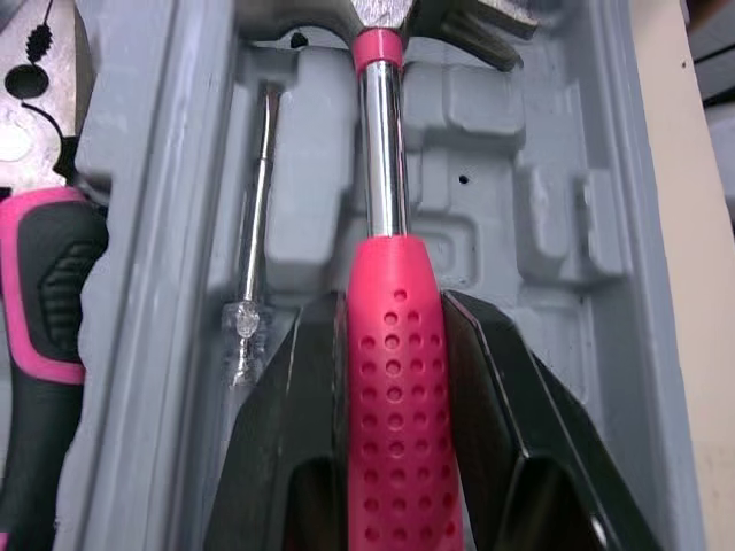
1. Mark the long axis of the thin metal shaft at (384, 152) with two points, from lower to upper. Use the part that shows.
(389, 236) and (379, 61)
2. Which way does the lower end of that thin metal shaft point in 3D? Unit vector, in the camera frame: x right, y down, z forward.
(0.05, 1.00, -0.06)
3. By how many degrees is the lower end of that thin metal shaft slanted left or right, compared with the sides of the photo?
Right by 3 degrees.
